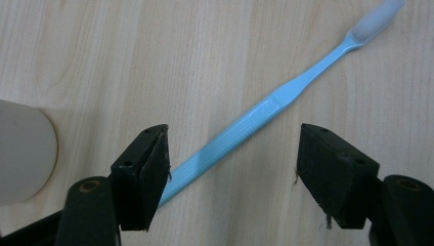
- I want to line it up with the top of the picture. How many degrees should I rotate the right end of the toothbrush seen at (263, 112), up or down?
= turn it down by 38°
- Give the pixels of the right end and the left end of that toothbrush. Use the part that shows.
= (404, 0) and (154, 199)
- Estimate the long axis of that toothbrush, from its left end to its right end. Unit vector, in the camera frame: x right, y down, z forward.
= [0.78, -0.62, -0.05]
